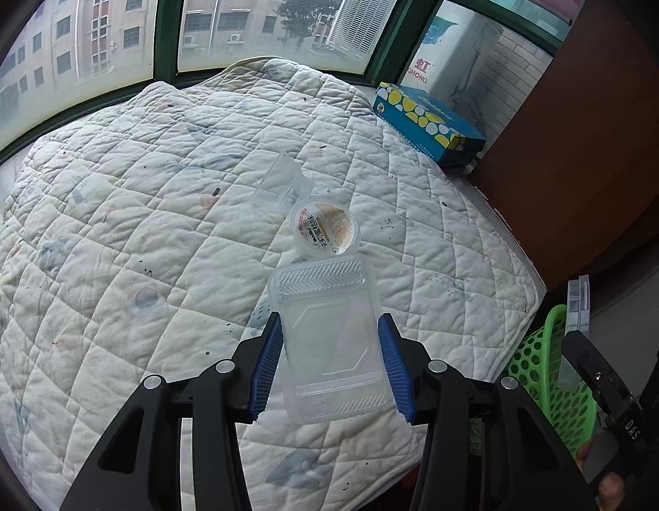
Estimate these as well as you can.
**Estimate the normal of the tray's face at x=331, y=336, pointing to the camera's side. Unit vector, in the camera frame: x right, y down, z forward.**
(0.20, -0.34, -0.92)

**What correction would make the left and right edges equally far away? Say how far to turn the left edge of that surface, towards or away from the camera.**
turn it away from the camera by 12°

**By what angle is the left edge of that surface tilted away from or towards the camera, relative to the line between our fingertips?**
towards by 11°

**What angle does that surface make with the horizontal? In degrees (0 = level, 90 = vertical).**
13°

